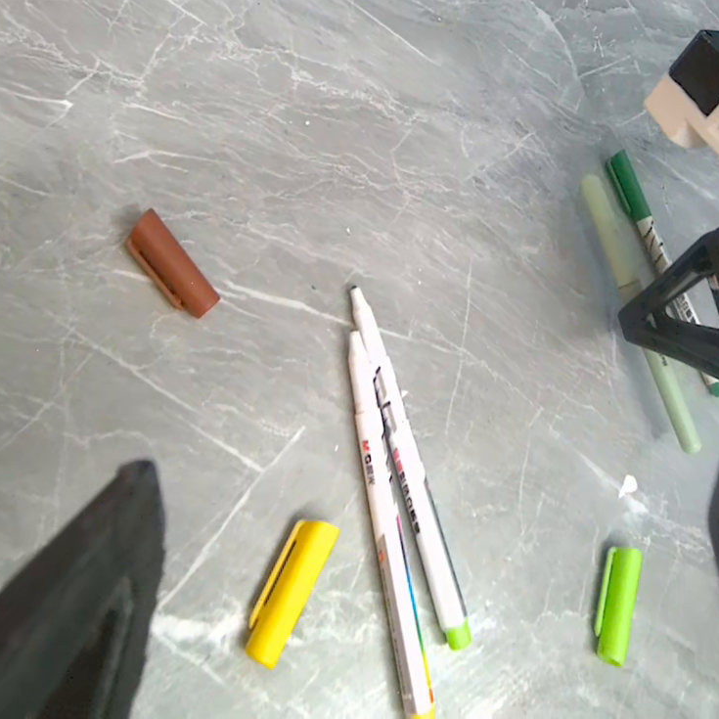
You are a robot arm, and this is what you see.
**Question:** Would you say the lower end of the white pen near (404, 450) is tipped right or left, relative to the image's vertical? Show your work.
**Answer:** Ends: lower (461, 649); upper (357, 286)
Result: Right

